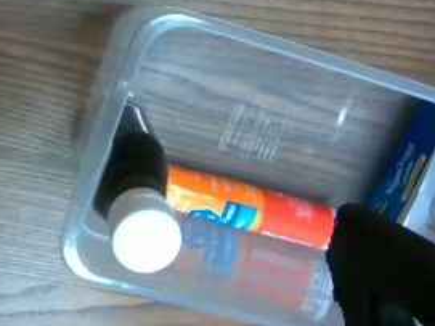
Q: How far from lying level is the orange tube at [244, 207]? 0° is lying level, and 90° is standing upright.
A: 2°
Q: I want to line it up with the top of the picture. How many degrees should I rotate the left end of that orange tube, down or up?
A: Turn it down by 15°
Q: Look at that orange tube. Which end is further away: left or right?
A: The right end
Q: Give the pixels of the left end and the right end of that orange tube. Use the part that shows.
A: [164, 186] and [332, 230]
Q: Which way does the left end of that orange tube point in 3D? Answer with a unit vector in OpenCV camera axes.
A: (-0.89, -0.22, -0.40)
